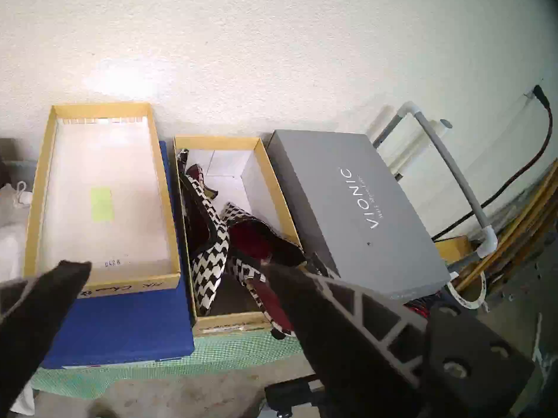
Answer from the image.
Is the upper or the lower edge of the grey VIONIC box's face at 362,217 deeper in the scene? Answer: the upper edge
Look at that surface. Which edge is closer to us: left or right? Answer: the left edge
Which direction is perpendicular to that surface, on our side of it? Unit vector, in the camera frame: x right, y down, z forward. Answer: [0.35, -0.58, -0.74]
